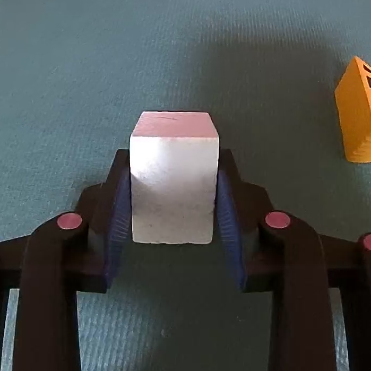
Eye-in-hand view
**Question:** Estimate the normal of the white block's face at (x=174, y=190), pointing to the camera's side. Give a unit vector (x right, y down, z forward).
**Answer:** x=-0.02, y=0.43, z=-0.90

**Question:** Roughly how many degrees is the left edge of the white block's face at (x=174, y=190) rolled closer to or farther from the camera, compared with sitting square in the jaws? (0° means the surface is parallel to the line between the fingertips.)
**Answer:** 3 deg farther

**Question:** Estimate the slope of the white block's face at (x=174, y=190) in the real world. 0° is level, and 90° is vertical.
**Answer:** 47 deg

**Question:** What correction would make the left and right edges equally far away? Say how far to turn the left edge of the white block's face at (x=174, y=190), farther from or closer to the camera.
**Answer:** Turn it 3 deg closer to the camera

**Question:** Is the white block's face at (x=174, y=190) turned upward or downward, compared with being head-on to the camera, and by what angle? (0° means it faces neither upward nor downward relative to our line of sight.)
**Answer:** 27 deg down

